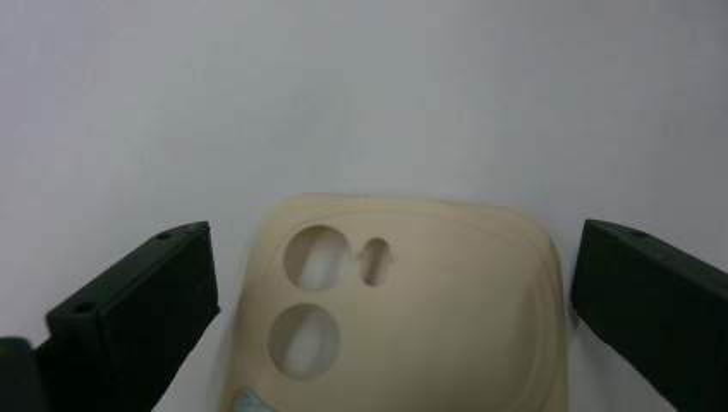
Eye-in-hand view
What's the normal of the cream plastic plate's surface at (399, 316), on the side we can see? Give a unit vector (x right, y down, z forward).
(-0.11, -0.34, -0.93)
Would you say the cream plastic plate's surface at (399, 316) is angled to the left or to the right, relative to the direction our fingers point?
to the left
